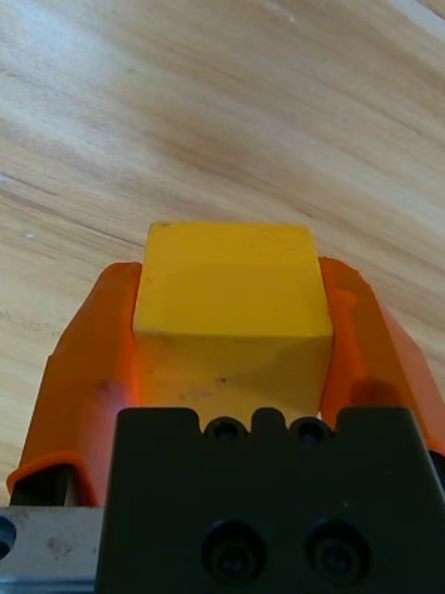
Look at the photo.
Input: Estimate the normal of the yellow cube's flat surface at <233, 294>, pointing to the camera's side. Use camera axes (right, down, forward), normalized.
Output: [0.00, -0.68, -0.73]
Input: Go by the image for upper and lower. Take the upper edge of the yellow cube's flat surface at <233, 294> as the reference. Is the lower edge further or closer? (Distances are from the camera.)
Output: Closer.
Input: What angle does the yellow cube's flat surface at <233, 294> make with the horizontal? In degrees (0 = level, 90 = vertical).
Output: 79°.
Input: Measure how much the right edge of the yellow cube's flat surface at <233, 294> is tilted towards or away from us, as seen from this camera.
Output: Away by 1°.
